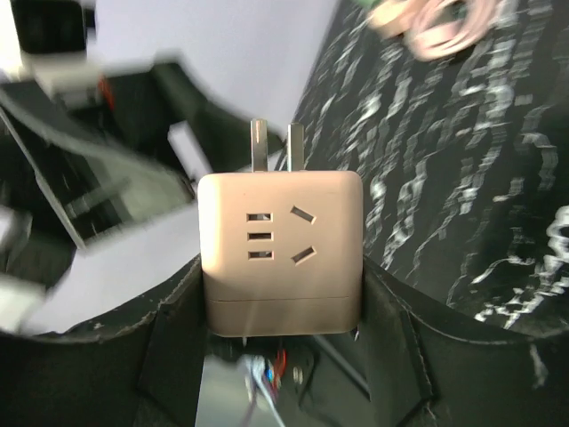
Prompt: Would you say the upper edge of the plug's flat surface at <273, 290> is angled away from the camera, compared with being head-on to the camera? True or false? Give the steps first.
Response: Normal (right, down, forward): [0.04, 0.07, -1.00]
Result: false

